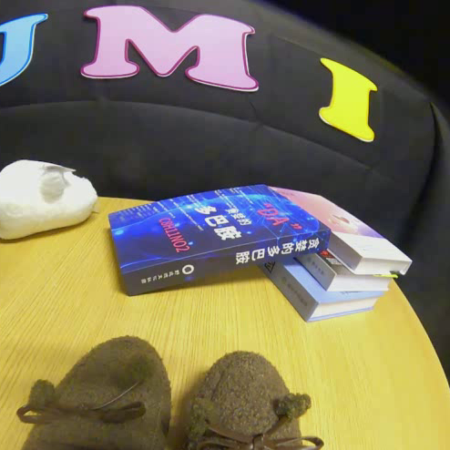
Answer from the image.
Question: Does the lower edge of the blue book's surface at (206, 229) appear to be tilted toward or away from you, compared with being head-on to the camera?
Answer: toward

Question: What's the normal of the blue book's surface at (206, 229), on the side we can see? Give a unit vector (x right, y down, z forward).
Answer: (-0.03, -0.86, -0.51)

